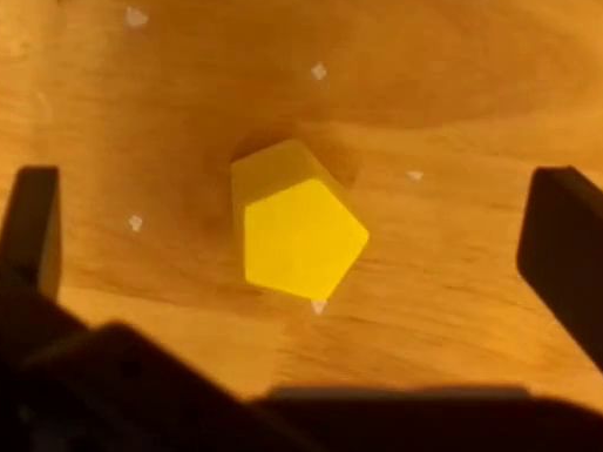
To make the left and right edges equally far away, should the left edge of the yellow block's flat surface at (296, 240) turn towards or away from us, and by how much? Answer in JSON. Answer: {"turn": "away", "degrees": 5}
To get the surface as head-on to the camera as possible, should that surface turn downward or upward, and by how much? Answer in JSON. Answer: {"turn": "up", "degrees": 27}
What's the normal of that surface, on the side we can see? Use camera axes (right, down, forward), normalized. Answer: x=0.09, y=0.44, z=-0.89
